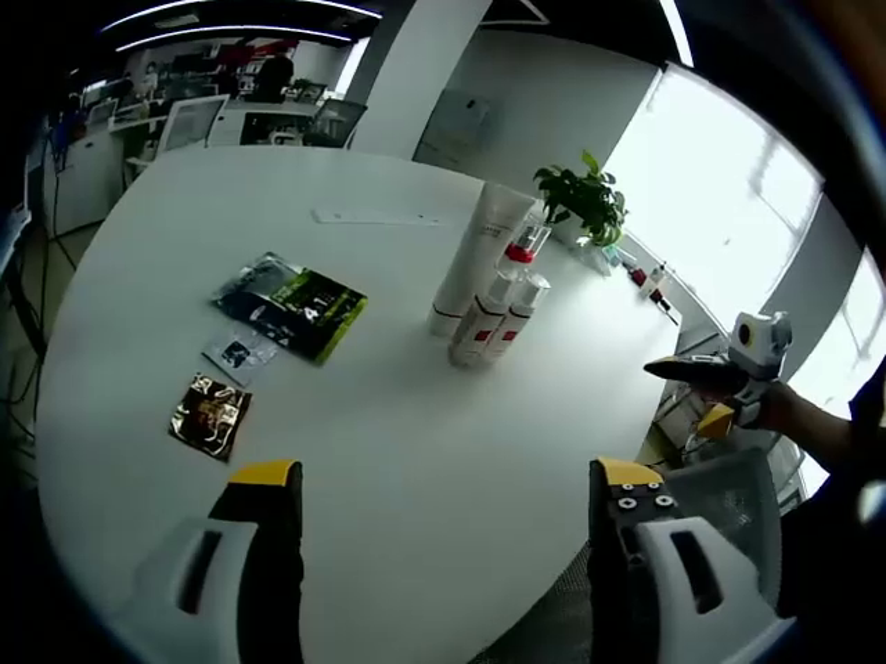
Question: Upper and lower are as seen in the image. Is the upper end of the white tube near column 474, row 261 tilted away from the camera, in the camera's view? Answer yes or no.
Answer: no

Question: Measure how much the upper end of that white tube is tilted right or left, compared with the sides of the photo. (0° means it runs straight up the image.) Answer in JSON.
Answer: {"direction": "right", "degrees": 28}

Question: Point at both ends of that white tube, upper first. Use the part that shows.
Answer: column 514, row 188 and column 435, row 334

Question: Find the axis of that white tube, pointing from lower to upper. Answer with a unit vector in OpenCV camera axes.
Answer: [0.39, -0.71, -0.59]

